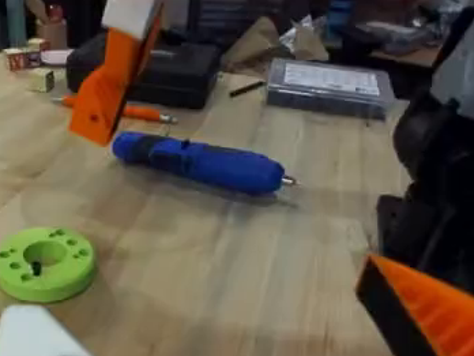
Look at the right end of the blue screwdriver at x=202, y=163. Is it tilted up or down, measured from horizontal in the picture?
Down.
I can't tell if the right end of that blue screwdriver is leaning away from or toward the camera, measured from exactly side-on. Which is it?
Toward.
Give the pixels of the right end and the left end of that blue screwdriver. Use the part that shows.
x=295, y=186 and x=113, y=141
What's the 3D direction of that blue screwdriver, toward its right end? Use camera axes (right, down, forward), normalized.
x=0.95, y=0.25, z=-0.19
